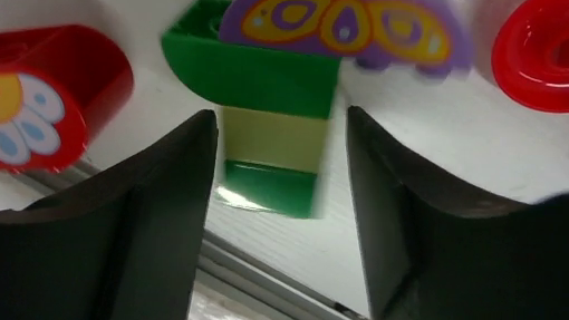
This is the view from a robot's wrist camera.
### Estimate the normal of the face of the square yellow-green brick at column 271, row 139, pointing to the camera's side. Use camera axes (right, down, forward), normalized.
[-0.11, 0.74, -0.66]

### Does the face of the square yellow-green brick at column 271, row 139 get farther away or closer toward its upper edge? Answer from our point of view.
Closer.

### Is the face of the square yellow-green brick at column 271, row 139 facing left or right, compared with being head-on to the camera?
Left.

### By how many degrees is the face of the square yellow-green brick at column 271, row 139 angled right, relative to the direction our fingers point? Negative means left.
-5

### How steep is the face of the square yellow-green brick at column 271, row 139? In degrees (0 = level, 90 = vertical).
8 degrees.

